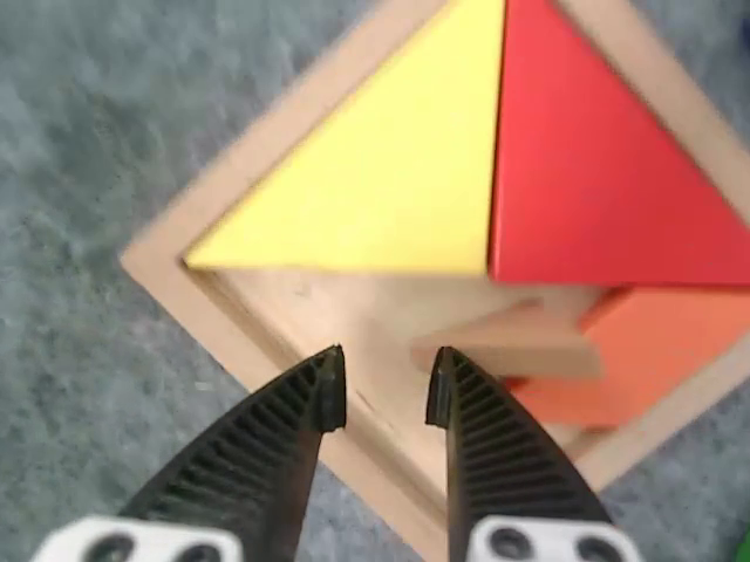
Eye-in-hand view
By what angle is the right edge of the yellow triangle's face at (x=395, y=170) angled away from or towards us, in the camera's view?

2 deg towards

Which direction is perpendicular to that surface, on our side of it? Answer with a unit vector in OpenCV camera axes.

[-0.07, 0.17, -0.98]

